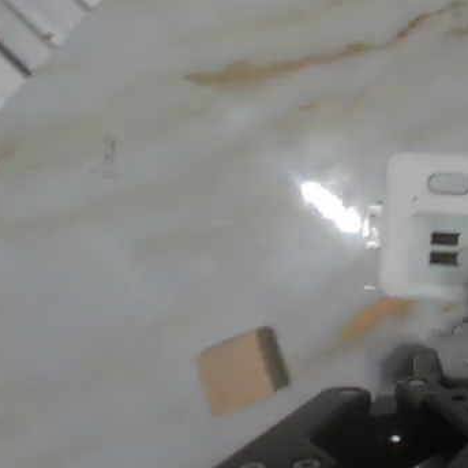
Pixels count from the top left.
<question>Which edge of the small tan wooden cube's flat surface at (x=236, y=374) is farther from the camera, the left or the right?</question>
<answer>the left edge</answer>
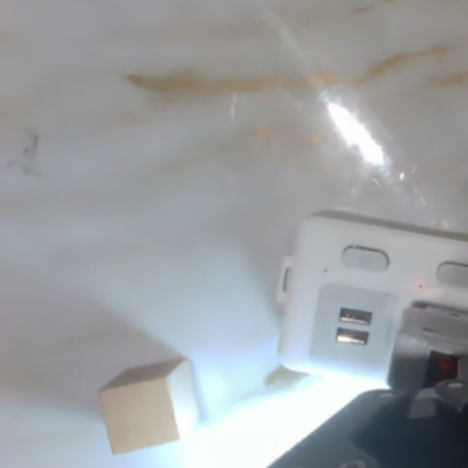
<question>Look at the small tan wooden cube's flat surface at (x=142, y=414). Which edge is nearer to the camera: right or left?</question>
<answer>the right edge</answer>
